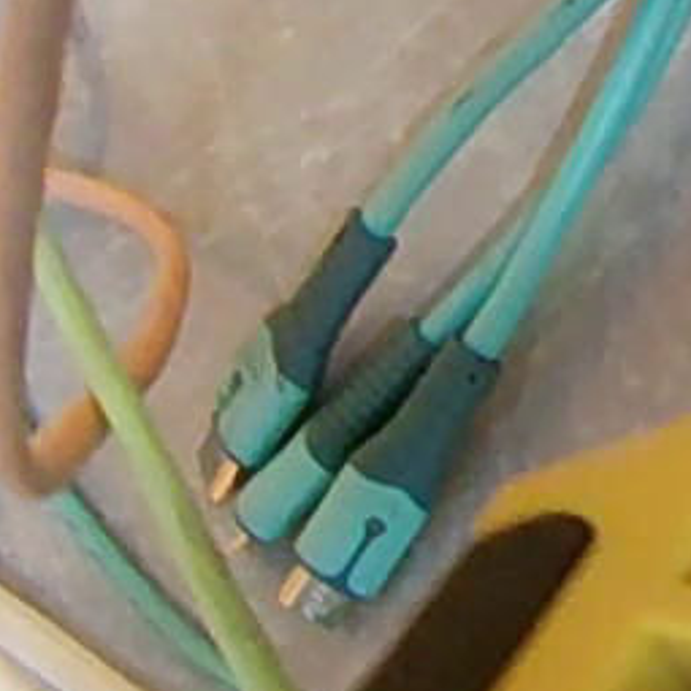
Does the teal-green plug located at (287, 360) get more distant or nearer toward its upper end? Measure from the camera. Nearer
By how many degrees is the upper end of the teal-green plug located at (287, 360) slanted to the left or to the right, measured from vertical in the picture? 31 deg to the right
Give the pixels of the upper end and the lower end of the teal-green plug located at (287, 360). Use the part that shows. (372, 222) and (208, 496)
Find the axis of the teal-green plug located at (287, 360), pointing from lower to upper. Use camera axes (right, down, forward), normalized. [0.54, -0.77, -0.35]
